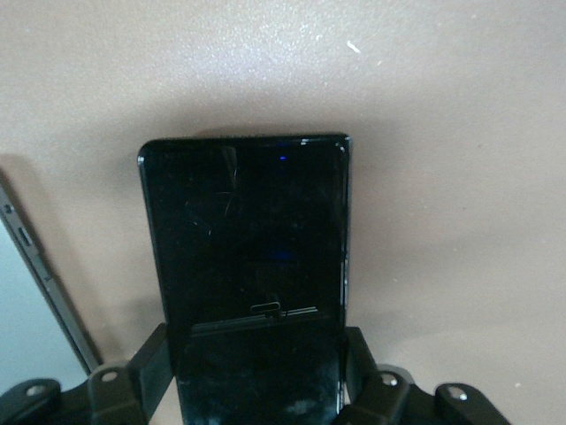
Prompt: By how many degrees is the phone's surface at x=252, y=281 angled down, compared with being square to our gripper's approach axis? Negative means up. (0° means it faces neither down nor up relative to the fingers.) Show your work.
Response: Normal (right, down, forward): (0.01, 0.26, -0.96)
Fingers: (0.00, -0.11, 0.99)
Result: 9

